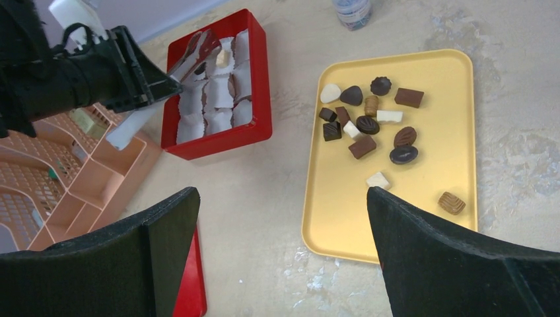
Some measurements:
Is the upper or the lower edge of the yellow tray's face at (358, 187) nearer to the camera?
lower
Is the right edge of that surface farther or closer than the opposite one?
closer
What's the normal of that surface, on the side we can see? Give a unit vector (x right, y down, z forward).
[-0.43, -0.28, -0.86]
